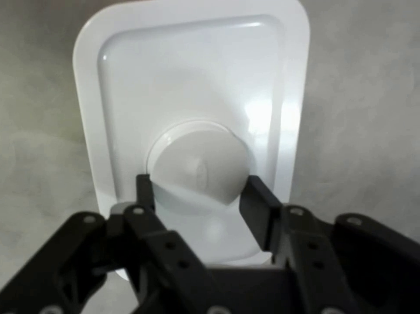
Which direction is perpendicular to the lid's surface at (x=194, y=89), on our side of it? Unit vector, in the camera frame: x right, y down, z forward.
(0.25, 0.41, -0.88)
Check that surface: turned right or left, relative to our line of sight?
Right
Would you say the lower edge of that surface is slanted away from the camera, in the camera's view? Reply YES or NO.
YES
